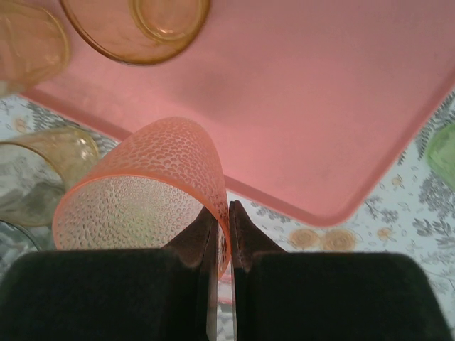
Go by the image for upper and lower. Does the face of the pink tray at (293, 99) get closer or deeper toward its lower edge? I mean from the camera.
deeper
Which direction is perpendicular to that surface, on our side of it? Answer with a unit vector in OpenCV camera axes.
x=-0.02, y=0.41, z=-0.91
